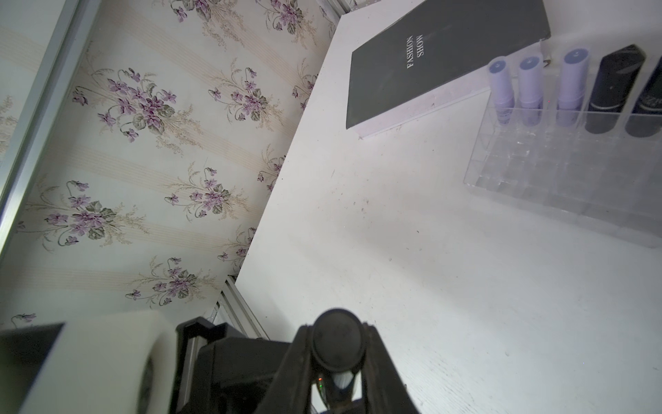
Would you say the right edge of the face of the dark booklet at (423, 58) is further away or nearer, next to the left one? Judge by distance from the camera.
nearer
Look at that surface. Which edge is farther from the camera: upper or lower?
the upper edge
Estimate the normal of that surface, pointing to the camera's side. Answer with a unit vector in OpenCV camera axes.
x=-0.65, y=-0.28, z=-0.70
